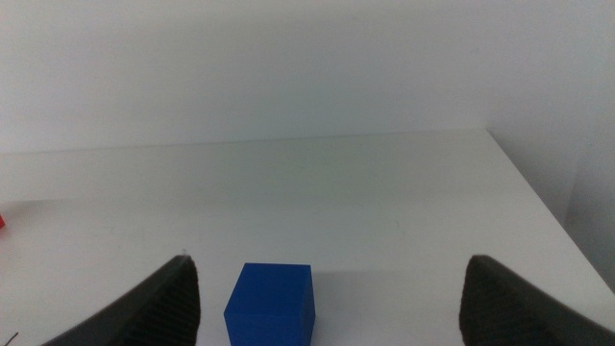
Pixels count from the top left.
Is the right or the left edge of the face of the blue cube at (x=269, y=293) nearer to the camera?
right
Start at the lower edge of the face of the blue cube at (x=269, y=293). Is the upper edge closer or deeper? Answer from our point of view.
deeper
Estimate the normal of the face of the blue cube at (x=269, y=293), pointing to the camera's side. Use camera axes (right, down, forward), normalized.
x=-0.08, y=-0.88, z=-0.47
